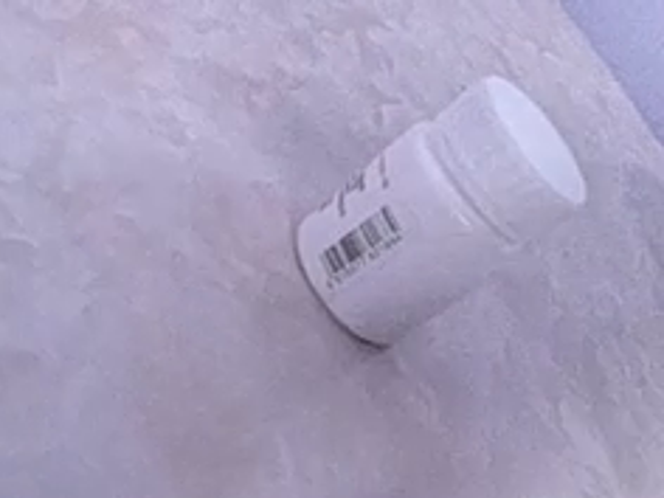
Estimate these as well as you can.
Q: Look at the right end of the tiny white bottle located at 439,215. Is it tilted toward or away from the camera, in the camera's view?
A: Toward.
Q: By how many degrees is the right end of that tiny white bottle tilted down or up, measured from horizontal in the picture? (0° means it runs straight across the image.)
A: Up by 40 degrees.
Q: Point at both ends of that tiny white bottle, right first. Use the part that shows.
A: 550,121 and 326,307
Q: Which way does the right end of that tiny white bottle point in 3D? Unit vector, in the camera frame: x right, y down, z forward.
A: x=0.68, y=-0.59, z=-0.43
